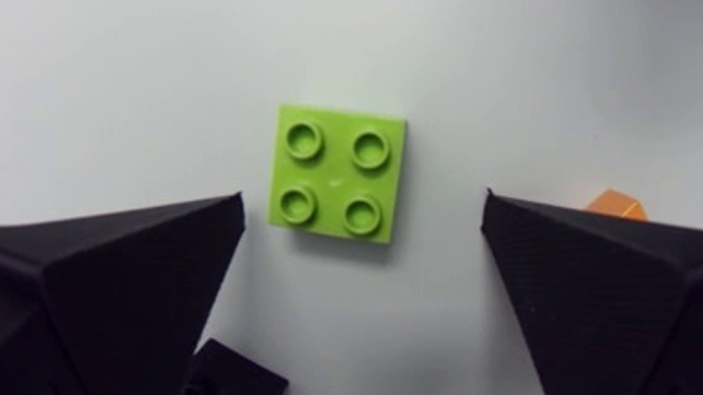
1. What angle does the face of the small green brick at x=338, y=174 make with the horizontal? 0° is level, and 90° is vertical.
3 deg
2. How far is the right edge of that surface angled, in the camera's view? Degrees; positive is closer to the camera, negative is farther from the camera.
7
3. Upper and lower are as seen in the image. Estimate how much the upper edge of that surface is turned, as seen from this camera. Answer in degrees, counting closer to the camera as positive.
7
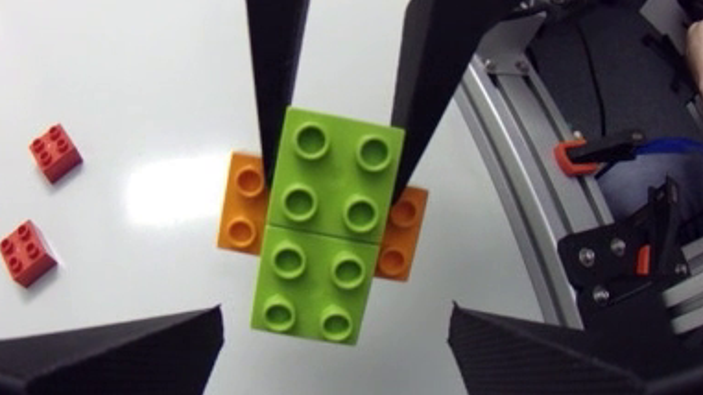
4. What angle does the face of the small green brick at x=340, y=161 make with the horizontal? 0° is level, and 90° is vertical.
35 deg
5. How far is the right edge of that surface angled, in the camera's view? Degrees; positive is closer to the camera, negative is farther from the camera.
-2
